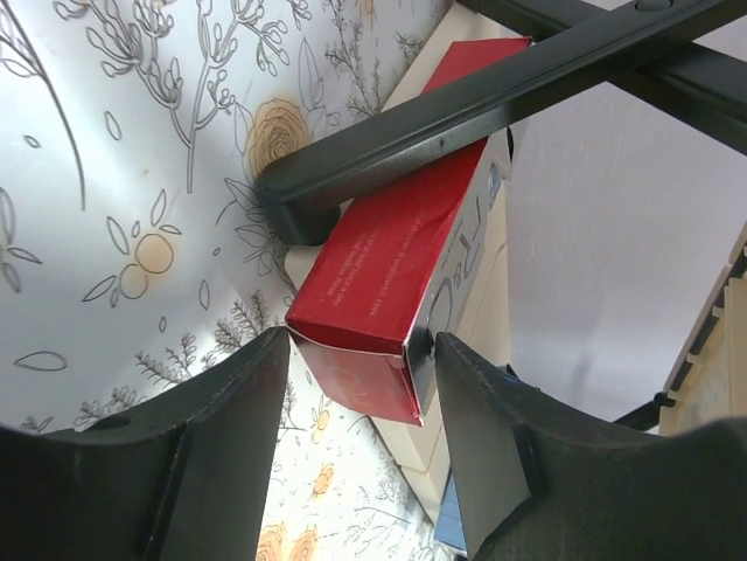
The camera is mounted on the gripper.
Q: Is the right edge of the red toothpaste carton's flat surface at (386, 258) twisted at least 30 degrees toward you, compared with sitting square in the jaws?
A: No.
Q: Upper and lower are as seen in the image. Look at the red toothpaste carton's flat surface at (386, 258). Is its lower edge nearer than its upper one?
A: Yes.
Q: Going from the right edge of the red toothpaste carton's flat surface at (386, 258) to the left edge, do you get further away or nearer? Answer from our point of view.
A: Further away.
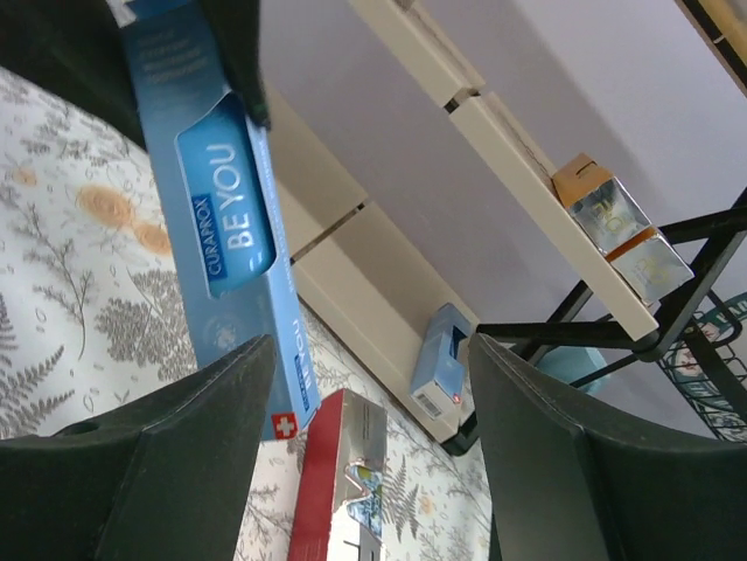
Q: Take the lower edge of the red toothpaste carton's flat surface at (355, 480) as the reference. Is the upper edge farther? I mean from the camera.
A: Yes.
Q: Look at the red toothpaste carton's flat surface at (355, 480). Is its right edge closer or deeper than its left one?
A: Deeper.
